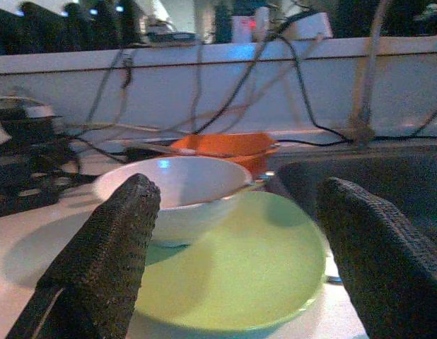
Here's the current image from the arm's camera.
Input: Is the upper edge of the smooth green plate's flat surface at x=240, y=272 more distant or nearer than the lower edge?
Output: More distant.
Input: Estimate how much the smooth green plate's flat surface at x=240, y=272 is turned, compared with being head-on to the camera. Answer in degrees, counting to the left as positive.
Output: 1
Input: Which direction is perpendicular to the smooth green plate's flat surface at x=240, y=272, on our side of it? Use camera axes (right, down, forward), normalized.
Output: x=-0.05, y=-0.94, z=-0.33
